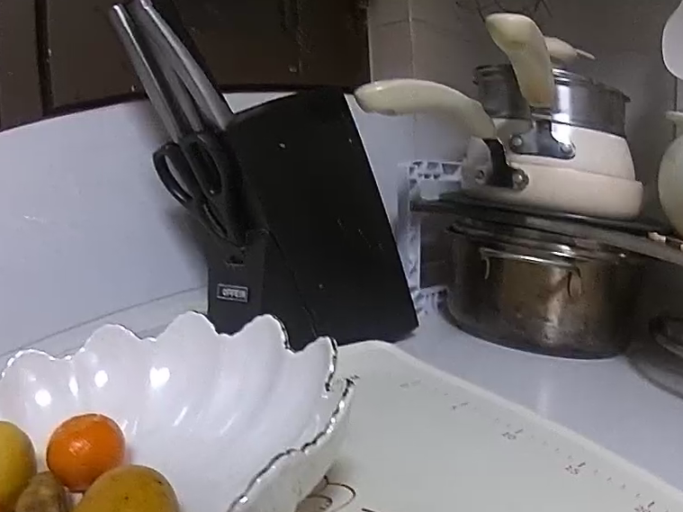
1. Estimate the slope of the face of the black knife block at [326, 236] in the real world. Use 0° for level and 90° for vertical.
89 deg.
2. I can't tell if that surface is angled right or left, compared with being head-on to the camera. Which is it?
Right.
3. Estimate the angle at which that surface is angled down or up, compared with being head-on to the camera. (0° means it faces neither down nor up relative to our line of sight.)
Down by 5 deg.
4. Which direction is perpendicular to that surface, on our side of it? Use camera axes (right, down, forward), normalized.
[0.63, 0.10, -0.77]
